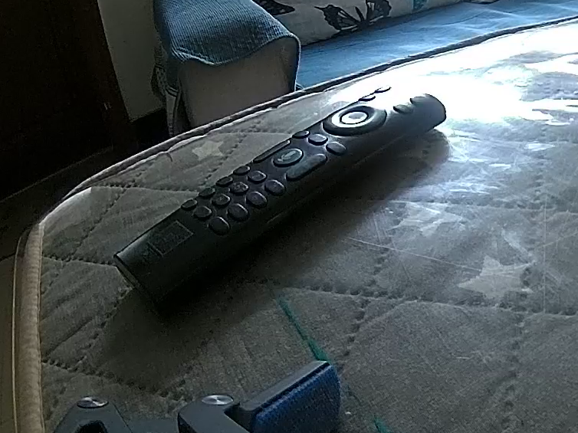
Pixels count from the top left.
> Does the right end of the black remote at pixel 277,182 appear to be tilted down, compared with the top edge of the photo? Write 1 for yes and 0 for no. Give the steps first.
Ends: right 432,85; left 132,288
Result: 0
